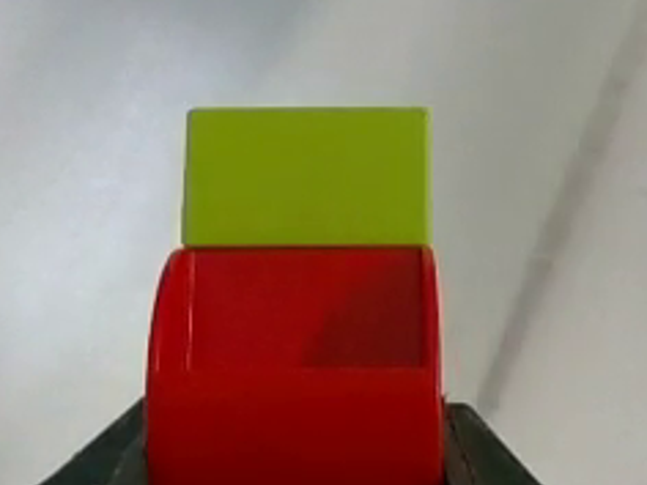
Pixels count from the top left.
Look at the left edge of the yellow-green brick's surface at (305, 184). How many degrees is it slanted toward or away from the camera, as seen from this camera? Away by 1°
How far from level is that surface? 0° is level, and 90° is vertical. 43°
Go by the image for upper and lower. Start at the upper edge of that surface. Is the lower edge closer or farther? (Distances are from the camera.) Closer
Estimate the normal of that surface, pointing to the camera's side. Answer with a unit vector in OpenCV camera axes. x=0.00, y=-0.39, z=-0.92
